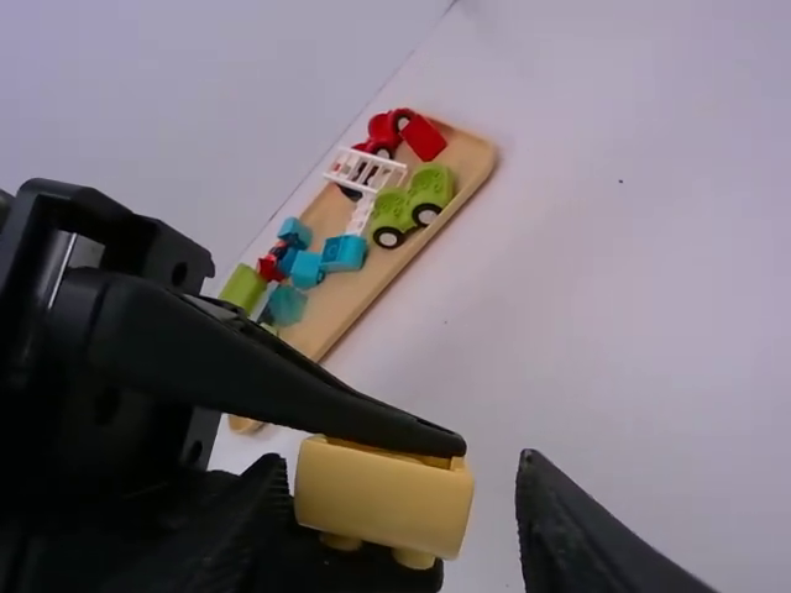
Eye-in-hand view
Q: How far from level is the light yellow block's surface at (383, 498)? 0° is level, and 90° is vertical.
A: 47 deg.
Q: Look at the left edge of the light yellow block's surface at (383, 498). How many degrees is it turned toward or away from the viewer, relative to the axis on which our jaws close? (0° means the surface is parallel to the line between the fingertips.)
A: 6 deg away from the viewer.
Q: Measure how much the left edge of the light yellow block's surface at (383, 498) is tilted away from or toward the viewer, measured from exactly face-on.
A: 8 deg away from the viewer.
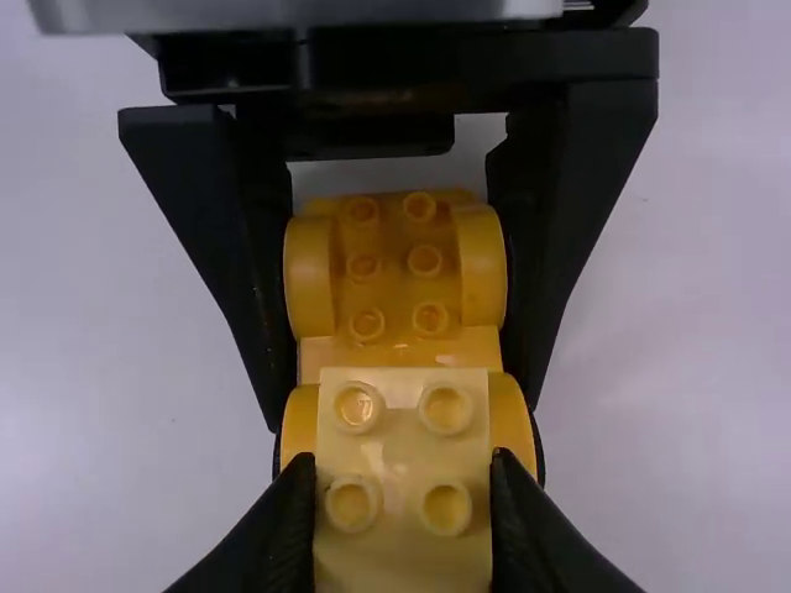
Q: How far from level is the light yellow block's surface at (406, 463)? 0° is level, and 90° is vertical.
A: 5 deg.
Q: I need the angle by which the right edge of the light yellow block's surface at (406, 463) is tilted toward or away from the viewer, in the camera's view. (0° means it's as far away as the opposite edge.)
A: 2 deg toward the viewer.
